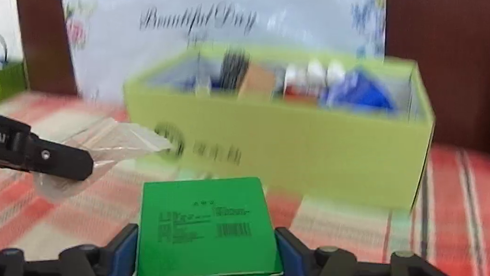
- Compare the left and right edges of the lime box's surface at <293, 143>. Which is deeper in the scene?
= the left edge
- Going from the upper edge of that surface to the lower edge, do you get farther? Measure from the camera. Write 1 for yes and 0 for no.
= 1
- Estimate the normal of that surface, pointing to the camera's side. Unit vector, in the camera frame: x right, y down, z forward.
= x=-0.36, y=0.48, z=-0.80
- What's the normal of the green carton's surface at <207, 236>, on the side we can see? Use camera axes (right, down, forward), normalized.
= x=0.04, y=-0.78, z=-0.62
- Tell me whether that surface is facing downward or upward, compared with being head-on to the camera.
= upward
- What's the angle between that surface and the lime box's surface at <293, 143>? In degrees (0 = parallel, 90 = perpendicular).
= 84 degrees
